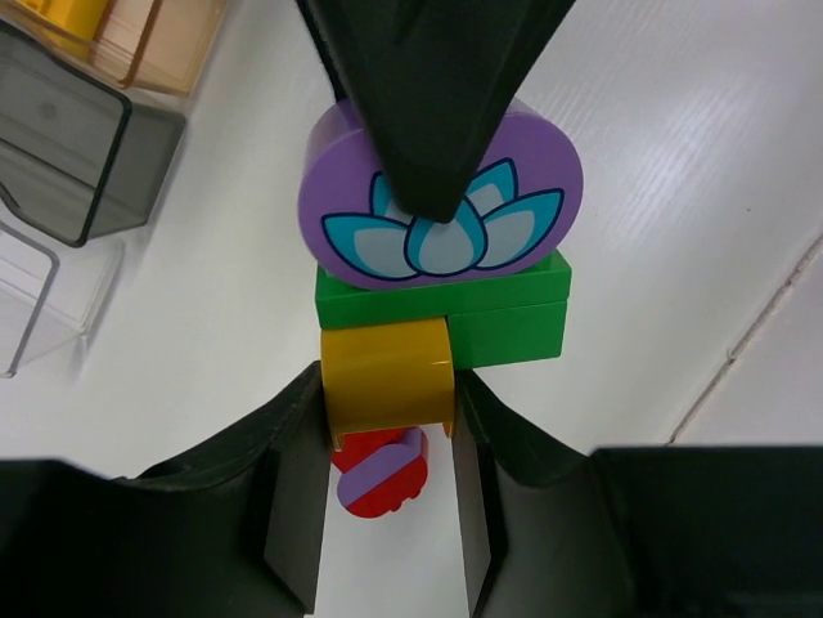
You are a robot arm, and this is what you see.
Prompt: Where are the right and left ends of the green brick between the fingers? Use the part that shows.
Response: column 572, row 284 and column 316, row 313

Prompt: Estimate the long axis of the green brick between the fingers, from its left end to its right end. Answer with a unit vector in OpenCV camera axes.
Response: [0.99, -0.11, -0.02]

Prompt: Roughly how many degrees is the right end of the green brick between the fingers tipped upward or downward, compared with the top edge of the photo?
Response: 7 deg upward

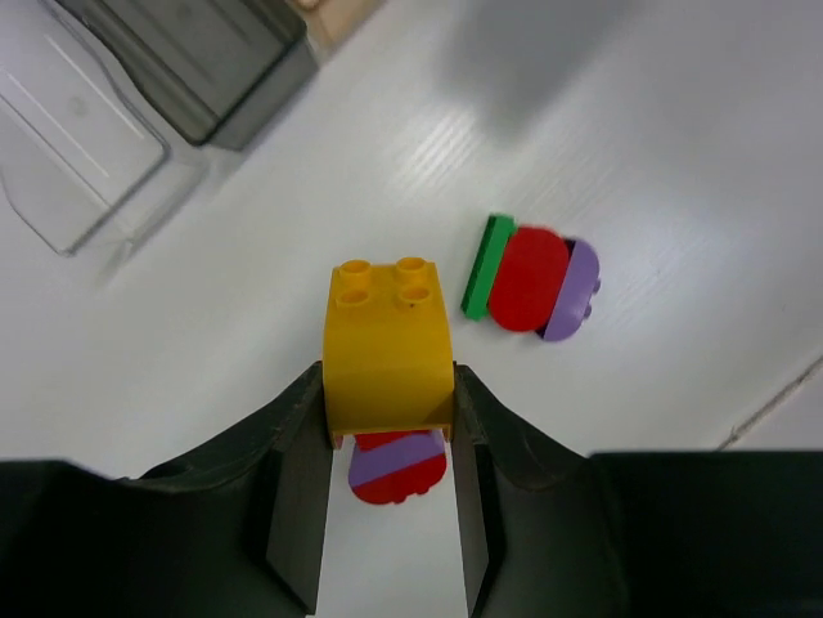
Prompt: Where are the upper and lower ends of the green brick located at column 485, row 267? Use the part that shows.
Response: column 502, row 214 and column 470, row 318

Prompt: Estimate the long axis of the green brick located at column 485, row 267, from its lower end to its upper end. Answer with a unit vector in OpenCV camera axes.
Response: [0.28, -0.95, -0.09]

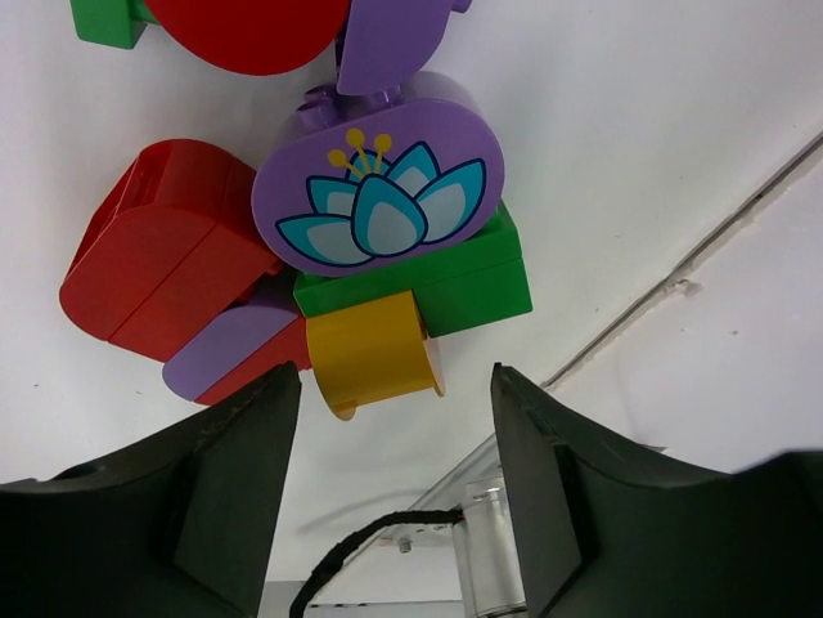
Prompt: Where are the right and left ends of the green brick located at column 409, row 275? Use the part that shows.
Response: column 520, row 243 and column 298, row 306

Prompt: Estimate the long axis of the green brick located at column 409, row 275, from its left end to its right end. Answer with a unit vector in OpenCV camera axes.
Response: [0.96, -0.26, -0.12]

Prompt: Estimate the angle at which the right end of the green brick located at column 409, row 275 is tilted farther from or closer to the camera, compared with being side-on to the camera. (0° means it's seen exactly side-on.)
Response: 6 deg closer to the camera

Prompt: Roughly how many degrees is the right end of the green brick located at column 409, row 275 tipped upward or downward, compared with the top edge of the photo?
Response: 16 deg upward

